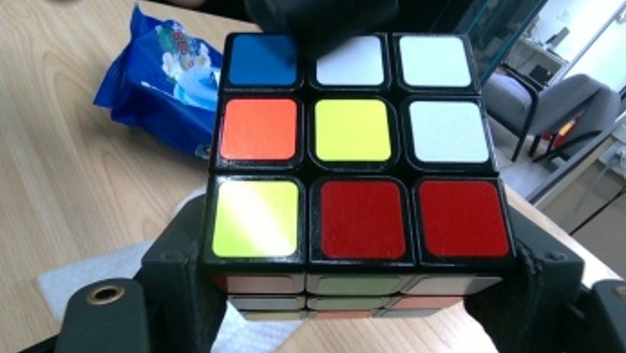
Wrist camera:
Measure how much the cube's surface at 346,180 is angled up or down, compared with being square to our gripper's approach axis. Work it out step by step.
Normal (right, down, forward): (0.00, -0.41, -0.91)
Fingers: (-0.01, -0.27, 0.96)
Result: 40 degrees up
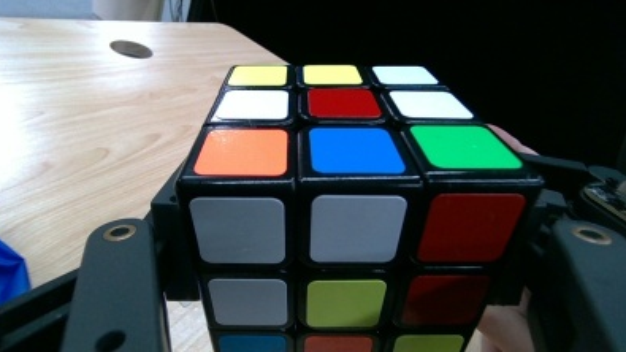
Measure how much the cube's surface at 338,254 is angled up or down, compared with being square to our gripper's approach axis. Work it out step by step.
Normal (right, down, forward): (0.02, 0.51, -0.86)
Fingers: (-0.06, -0.34, 0.94)
Result: 11 degrees down
